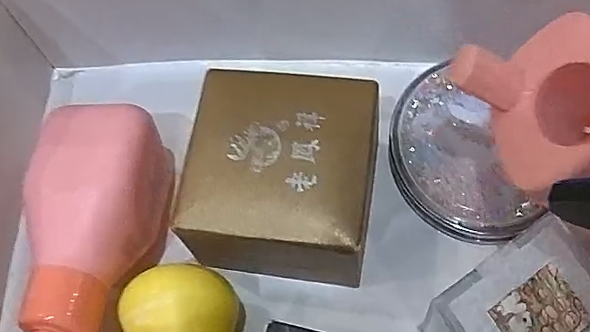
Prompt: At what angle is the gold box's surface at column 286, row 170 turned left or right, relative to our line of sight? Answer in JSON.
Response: {"direction": "left", "degrees": 7}

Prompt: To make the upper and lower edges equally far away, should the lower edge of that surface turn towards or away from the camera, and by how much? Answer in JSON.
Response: {"turn": "away", "degrees": 24}

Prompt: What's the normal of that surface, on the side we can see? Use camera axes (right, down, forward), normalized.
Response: x=-0.10, y=-0.41, z=-0.91

